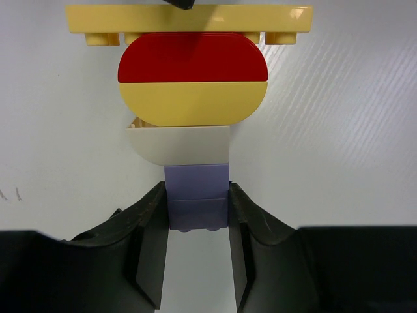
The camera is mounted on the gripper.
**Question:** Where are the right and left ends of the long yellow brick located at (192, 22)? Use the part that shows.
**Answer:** (312, 22) and (67, 22)

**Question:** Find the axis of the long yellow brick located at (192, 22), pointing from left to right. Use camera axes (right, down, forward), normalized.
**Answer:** (1.00, -0.02, 0.04)

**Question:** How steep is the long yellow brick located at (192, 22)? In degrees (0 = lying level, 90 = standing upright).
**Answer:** 8°

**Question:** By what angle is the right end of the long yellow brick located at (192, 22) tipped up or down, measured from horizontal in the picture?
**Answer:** 0°

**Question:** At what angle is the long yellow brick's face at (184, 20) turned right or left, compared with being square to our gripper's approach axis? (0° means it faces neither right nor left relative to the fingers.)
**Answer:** Right by 3°

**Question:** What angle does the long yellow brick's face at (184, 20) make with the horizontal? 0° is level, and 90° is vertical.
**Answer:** 20°

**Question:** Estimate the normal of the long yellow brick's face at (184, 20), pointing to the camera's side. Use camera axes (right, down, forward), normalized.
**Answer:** (0.05, 0.45, -0.89)

